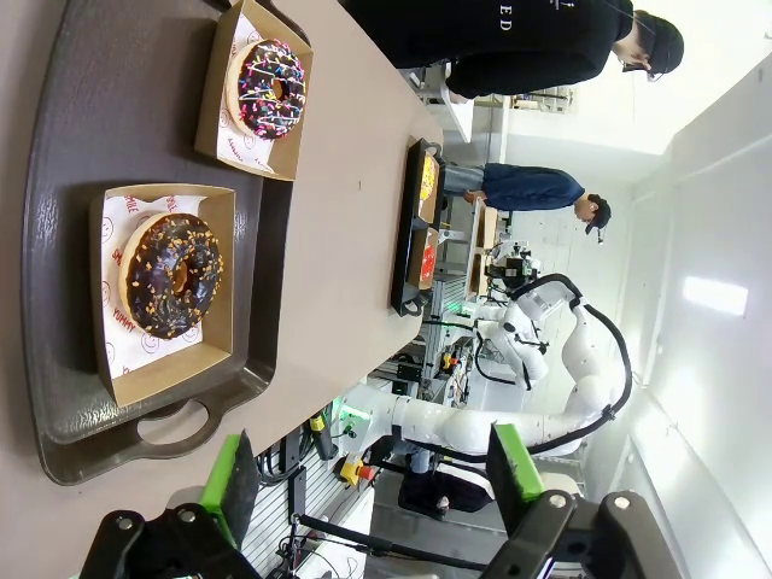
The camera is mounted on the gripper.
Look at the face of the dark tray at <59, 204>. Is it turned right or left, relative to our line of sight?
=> Right.
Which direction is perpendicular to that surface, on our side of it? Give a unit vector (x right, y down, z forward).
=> (0.94, 0.15, -0.31)
